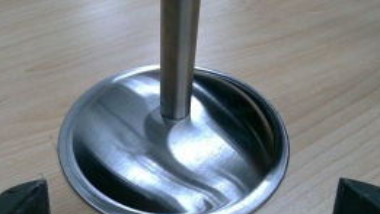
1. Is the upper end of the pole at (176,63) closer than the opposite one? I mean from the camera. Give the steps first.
Ends: upper (181,0); lower (172,119)
Axis, lower to upper (right, down, forward): [0.09, -0.75, -0.65]
Result: Yes.
